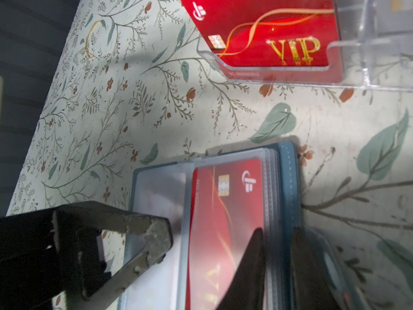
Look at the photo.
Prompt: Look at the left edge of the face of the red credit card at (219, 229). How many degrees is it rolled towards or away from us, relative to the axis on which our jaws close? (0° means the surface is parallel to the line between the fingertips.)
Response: away by 31 deg

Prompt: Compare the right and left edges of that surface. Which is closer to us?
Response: right

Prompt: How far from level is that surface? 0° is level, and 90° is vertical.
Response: 1 deg

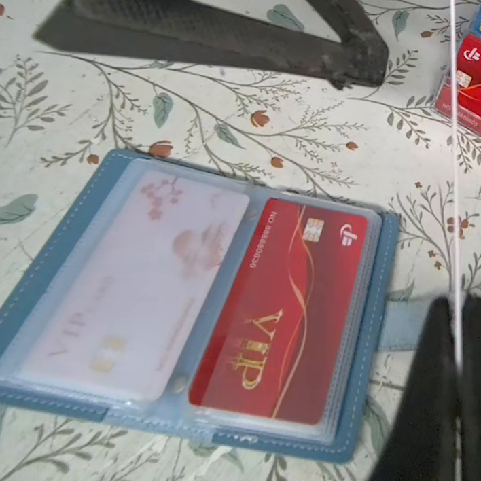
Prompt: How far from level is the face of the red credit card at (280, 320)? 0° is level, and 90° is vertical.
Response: 3 deg

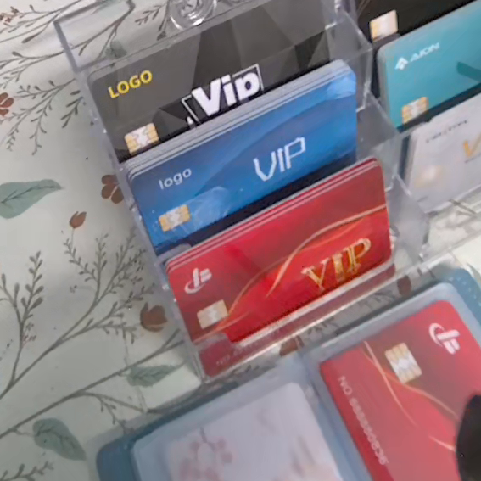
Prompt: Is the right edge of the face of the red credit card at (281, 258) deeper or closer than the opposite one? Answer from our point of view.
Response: deeper

